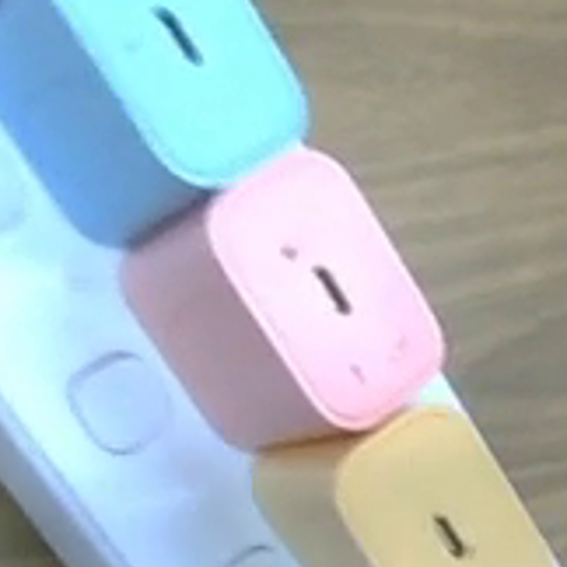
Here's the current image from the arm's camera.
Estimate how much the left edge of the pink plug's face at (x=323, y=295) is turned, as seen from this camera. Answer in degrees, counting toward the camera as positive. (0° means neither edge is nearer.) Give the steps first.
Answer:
Normal (right, down, forward): x=0.42, y=-0.19, z=-0.89
Result: 27
